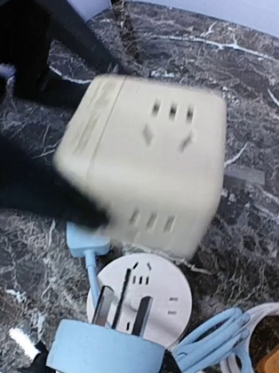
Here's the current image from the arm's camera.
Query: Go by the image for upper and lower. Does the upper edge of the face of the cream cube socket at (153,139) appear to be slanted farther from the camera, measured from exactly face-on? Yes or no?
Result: Yes
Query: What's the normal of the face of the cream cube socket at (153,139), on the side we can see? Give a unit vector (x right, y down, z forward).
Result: x=0.03, y=-0.52, z=-0.85
